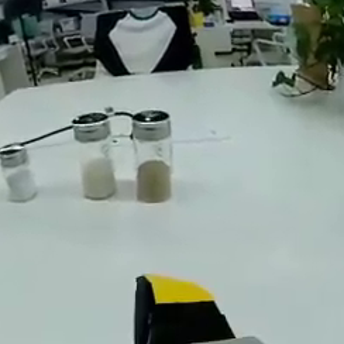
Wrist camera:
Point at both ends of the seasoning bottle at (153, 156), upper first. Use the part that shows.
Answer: (149, 110) and (155, 202)
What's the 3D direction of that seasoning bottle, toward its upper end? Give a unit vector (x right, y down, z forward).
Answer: x=-0.02, y=-0.87, z=-0.48
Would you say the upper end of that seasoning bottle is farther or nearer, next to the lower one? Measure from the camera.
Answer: nearer
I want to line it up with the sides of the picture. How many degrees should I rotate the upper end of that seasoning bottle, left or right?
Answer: turn it right by 3°
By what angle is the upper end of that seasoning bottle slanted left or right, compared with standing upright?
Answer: left by 1°
